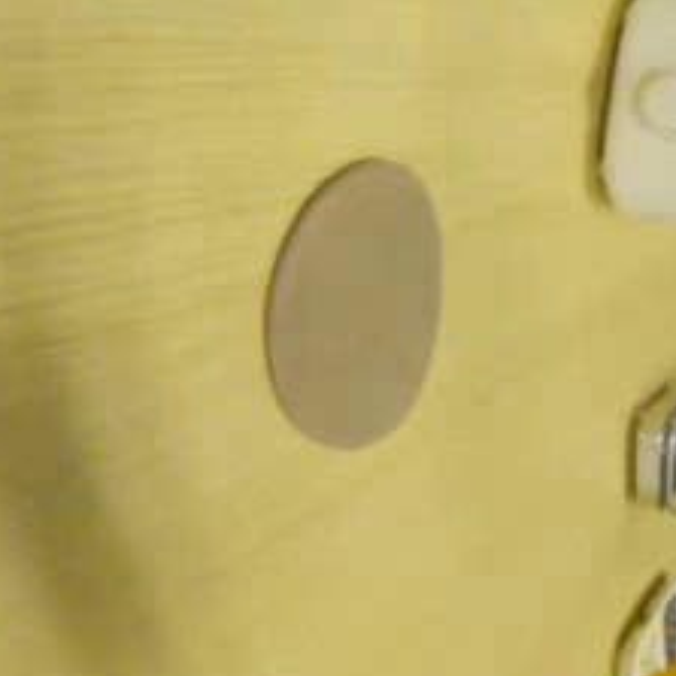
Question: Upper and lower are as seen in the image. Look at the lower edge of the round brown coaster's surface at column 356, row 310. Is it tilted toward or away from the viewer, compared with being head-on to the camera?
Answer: Away

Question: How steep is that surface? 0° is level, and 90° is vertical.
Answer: 1 deg

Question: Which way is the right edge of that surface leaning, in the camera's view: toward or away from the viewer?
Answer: Away

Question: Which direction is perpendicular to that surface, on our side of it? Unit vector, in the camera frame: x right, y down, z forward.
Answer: (0.80, 0.17, -0.57)

